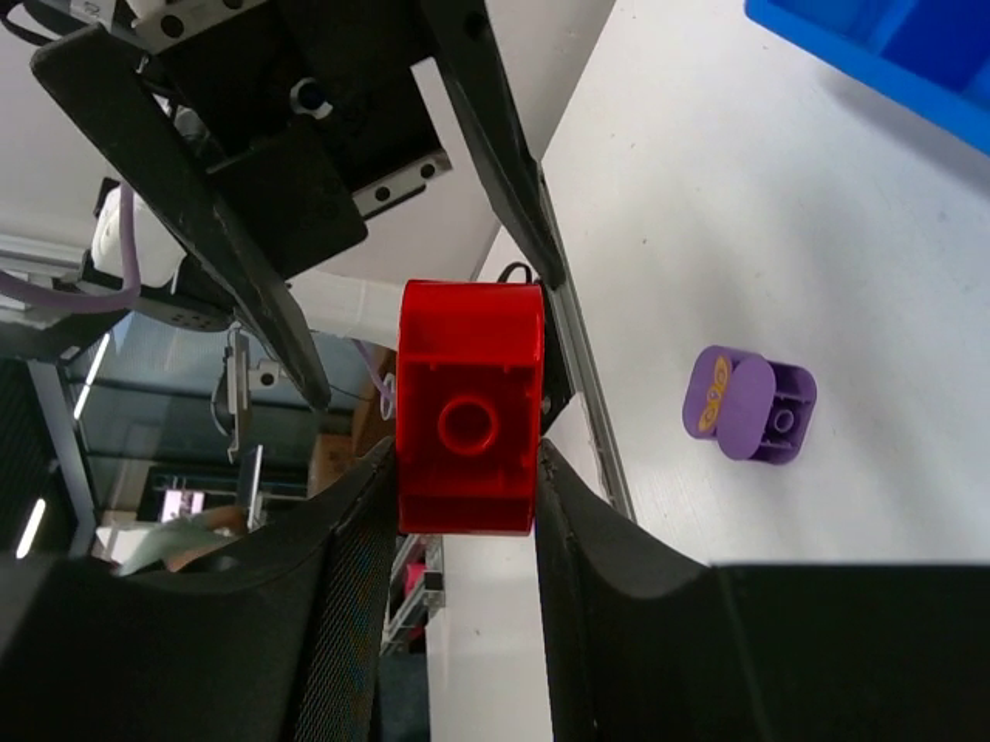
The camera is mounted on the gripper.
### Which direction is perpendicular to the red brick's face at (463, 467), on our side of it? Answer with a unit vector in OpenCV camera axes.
[0.03, 0.17, -0.99]

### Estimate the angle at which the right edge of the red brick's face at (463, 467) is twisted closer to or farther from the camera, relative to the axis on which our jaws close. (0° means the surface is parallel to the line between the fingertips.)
farther by 2 deg

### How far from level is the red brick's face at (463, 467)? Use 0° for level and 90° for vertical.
74 deg

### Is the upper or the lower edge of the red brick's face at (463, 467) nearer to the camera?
upper

